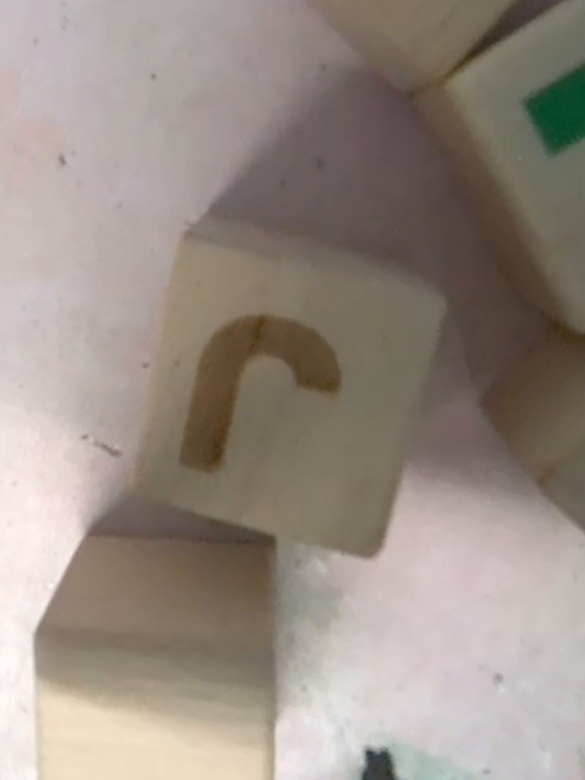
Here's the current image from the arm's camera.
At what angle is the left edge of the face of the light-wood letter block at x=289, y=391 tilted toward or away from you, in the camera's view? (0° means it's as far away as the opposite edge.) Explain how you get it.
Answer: Normal (right, down, forward): [0.00, 0.25, -0.97]
Result: 0°
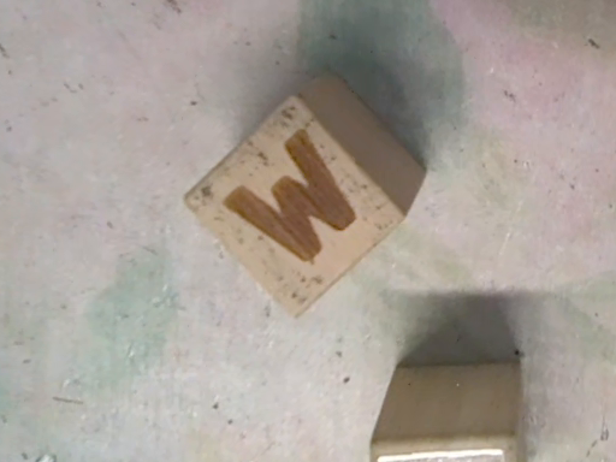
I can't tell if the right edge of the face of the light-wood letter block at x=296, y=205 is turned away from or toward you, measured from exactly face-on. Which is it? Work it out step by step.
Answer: Normal (right, down, forward): [-0.23, 0.31, -0.92]
Result: toward
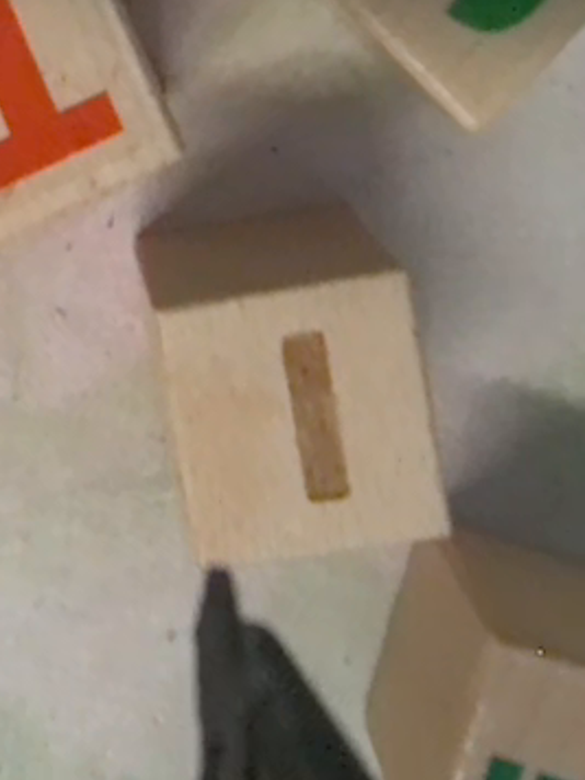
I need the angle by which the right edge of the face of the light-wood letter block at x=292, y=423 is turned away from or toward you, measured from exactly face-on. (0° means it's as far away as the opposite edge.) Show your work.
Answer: Normal (right, down, forward): [0.17, 0.34, -0.93]
Result: away by 10°
